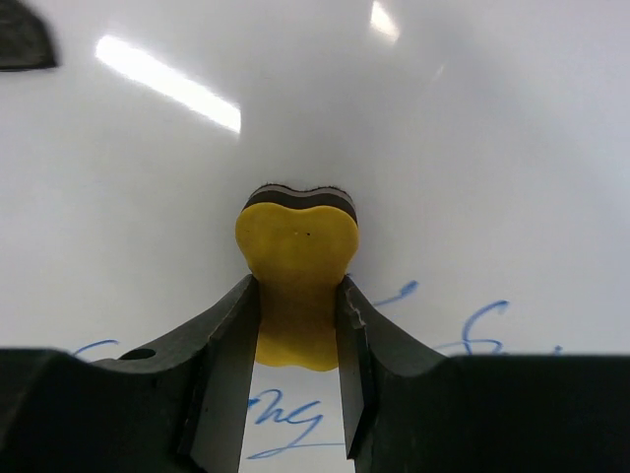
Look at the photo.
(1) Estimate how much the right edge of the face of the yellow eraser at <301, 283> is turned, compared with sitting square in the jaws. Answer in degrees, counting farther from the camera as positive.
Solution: -3
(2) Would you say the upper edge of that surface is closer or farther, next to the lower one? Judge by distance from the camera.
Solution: Closer.
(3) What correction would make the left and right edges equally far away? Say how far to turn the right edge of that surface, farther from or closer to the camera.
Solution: Turn it farther from the camera by 5°.
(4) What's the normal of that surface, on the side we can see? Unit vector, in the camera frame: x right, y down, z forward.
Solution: [-0.05, 0.46, -0.88]
